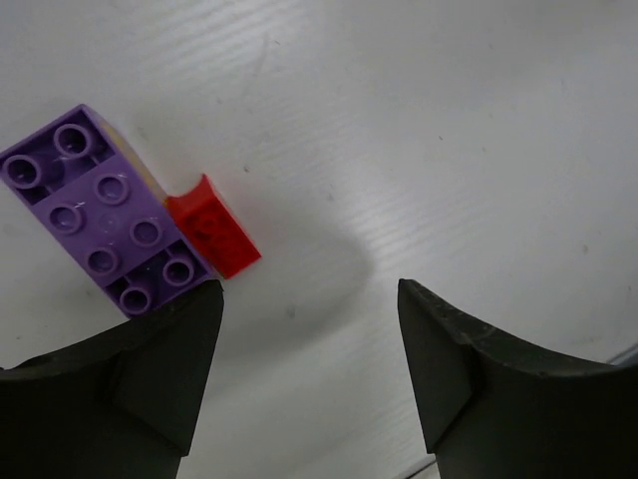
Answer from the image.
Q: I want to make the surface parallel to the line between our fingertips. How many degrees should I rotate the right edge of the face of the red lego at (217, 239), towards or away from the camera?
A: Turn it 23 degrees towards the camera.
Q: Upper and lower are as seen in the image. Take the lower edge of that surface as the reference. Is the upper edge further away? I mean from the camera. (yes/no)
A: No.
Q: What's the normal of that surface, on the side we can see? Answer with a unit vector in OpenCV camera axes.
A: x=0.38, y=0.42, z=-0.82
